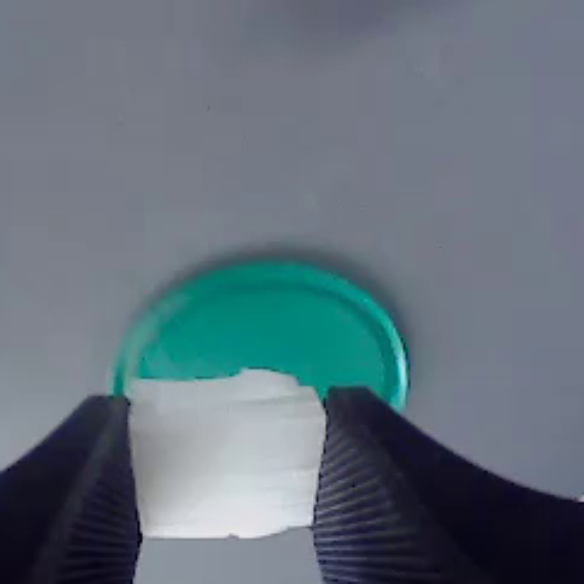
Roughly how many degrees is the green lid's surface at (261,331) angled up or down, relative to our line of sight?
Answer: 21° down
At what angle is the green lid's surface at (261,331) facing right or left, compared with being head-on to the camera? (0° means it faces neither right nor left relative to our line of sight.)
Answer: 7° right
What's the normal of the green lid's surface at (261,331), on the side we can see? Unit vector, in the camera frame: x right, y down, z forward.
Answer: x=0.15, y=0.29, z=-0.94
